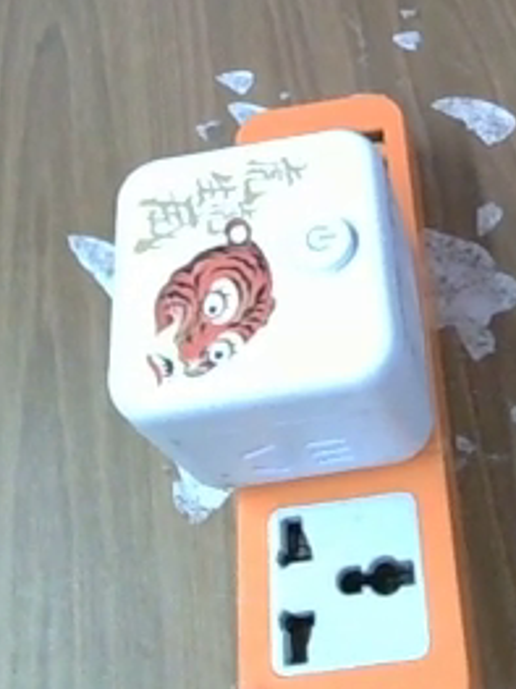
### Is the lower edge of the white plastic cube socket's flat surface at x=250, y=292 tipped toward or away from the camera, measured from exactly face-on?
Toward the camera

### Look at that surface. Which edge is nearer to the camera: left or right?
The right edge

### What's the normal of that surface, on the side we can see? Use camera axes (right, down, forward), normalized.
[-0.24, -0.35, -0.91]

